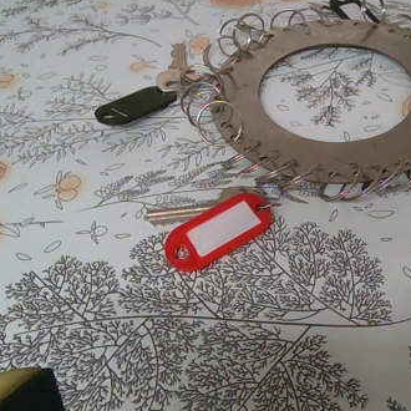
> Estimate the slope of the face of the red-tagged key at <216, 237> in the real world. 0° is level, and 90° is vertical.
8°
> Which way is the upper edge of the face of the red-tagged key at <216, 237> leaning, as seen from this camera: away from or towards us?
Away from us
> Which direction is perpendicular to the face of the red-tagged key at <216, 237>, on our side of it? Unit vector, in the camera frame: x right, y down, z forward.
(-0.10, -0.55, -0.83)
